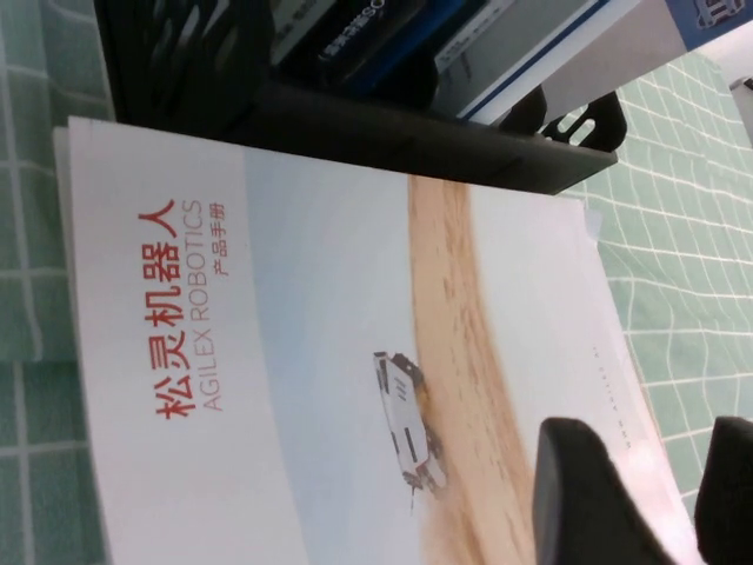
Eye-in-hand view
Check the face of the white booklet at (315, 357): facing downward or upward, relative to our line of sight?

upward

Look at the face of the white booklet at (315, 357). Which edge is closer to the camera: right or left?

the left edge

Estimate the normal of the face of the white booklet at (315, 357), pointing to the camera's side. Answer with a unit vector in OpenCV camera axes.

[0.66, -0.34, -0.67]

